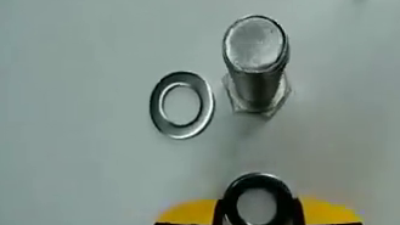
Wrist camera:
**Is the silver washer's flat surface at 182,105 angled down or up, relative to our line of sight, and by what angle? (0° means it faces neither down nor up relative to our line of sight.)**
Up by 7 degrees.

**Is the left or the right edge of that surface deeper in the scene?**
Left.

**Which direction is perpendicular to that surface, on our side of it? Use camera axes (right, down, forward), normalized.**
[-0.22, -0.09, -0.97]

